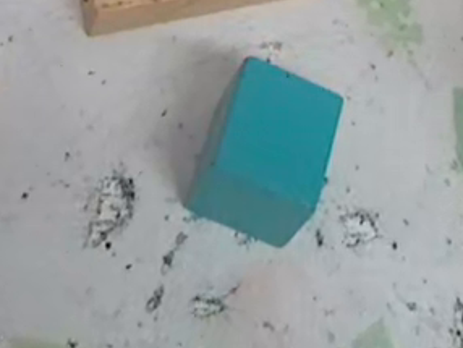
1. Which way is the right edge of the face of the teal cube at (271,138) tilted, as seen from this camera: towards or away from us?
Away from us.
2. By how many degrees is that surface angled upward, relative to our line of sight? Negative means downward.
21
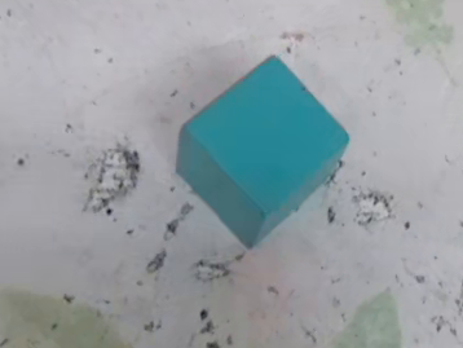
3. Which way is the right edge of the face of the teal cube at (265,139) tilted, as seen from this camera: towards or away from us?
Away from us.
